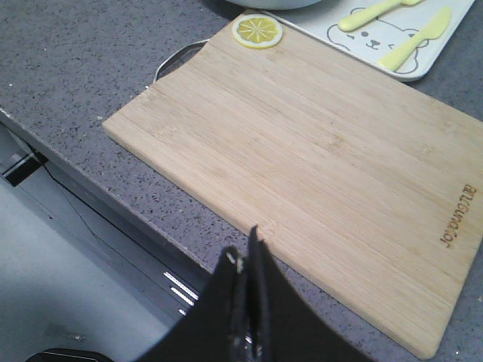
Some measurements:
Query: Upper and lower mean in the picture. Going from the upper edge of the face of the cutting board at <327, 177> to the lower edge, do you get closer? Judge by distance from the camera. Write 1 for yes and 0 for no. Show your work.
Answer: Normal (right, down, forward): x=0.05, y=-0.51, z=-0.86
Result: 1
